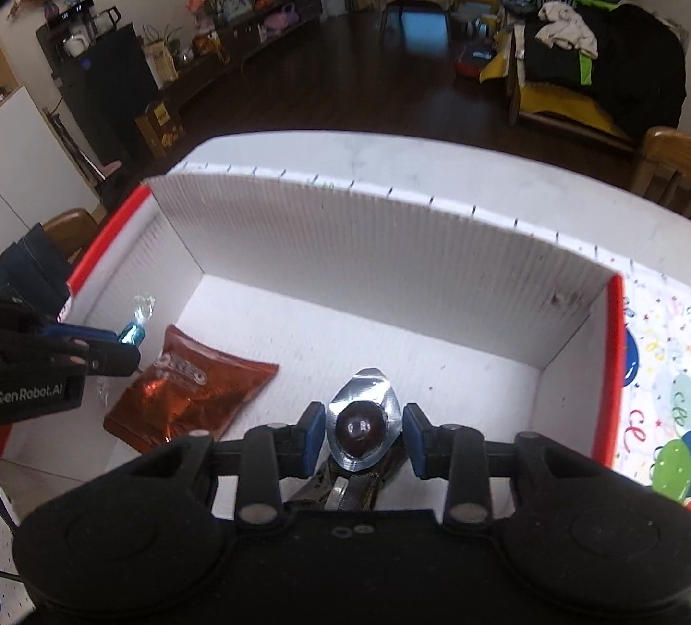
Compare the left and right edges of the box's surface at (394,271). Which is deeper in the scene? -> left
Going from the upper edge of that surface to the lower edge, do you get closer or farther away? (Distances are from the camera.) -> farther away
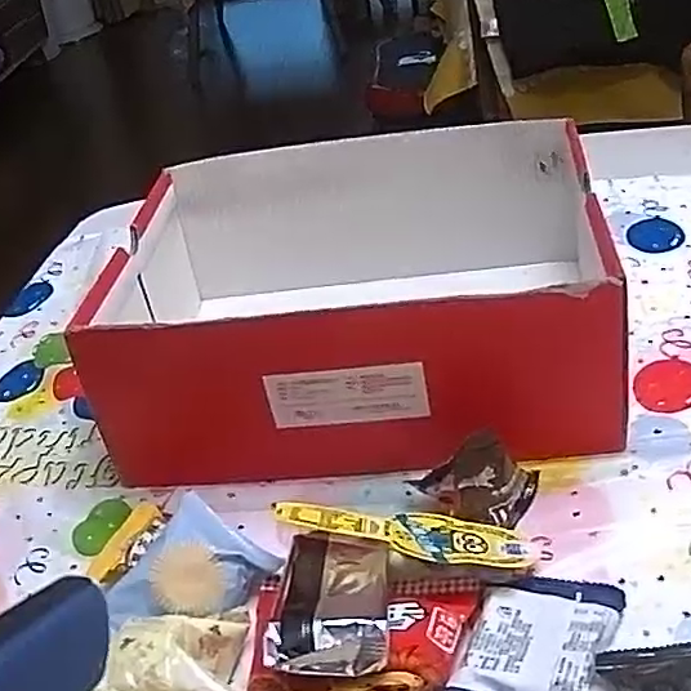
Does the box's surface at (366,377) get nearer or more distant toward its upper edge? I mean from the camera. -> nearer
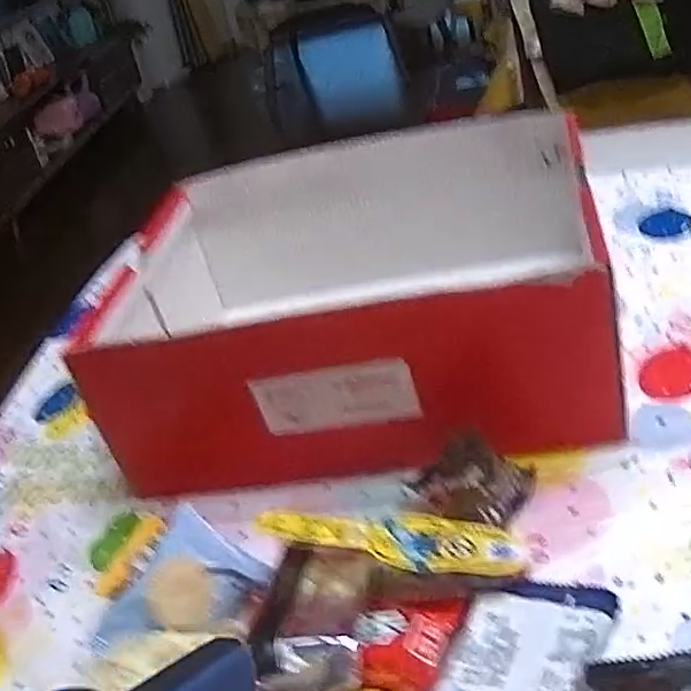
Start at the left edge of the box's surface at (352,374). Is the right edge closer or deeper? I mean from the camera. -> closer
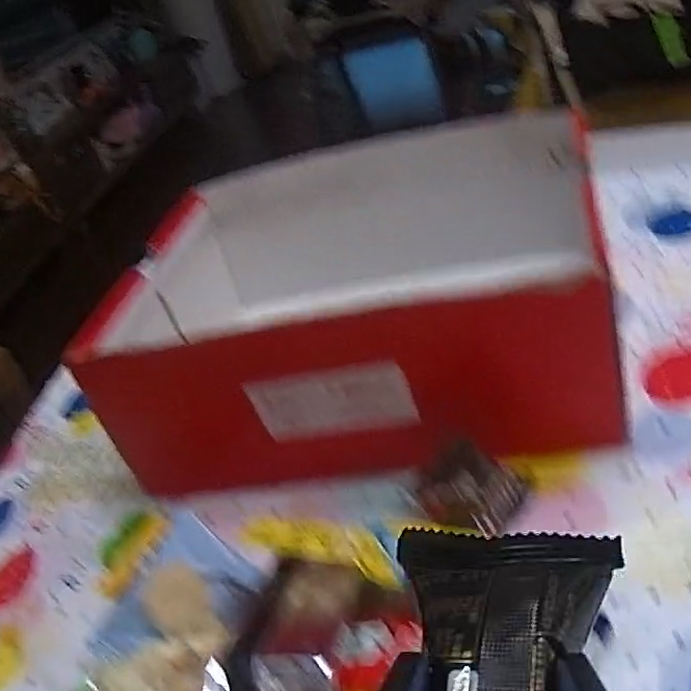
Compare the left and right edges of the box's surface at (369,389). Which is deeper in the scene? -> left
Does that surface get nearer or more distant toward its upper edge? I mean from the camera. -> nearer
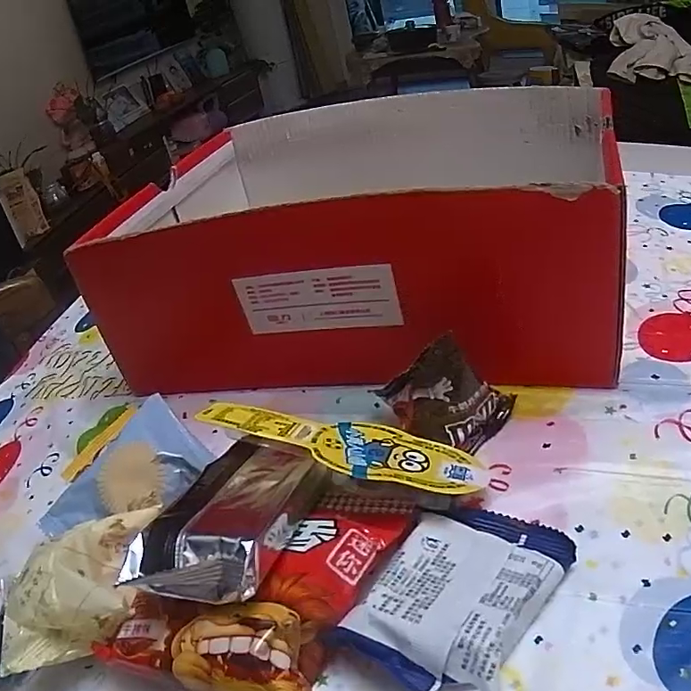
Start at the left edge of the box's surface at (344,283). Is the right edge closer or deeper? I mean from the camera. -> closer
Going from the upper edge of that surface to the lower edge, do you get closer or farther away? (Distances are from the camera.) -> farther away
